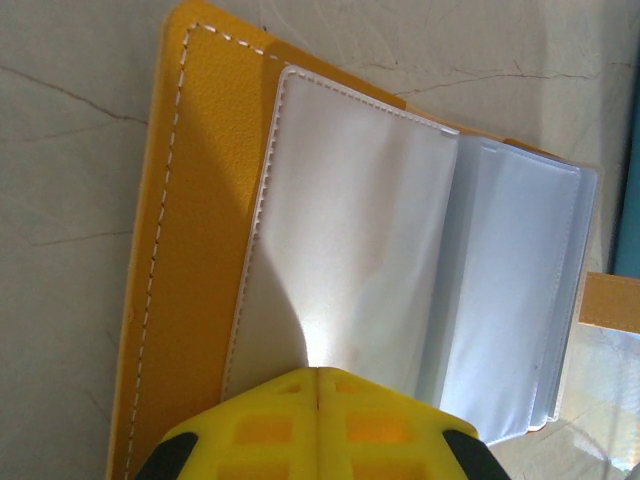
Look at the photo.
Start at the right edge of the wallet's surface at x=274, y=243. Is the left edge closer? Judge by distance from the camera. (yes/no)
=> yes
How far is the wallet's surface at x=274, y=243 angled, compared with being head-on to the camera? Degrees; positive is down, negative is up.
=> 11
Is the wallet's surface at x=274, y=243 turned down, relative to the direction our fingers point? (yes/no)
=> no
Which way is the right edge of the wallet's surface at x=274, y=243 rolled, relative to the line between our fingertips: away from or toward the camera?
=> away
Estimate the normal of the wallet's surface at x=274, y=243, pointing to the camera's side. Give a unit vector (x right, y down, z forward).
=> [0.52, 0.16, -0.84]
